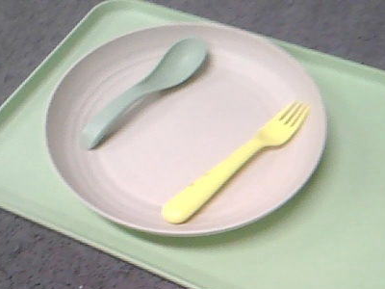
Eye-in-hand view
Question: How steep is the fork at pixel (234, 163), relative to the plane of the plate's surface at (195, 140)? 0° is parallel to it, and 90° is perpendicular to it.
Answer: 2°

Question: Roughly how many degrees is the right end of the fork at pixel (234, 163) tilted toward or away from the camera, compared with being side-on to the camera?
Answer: 30° away from the camera

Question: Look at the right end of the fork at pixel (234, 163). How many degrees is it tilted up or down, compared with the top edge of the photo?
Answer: 39° up

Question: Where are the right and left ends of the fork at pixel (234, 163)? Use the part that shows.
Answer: (307, 105) and (164, 219)

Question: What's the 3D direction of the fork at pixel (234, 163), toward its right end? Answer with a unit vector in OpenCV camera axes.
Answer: x=0.73, y=-0.53, z=0.43

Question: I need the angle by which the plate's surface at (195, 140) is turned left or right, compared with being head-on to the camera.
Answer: 3° left

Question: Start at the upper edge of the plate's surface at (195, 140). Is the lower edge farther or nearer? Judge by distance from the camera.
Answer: Nearer

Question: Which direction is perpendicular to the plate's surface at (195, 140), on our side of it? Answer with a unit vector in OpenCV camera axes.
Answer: x=-0.05, y=-0.64, z=-0.77

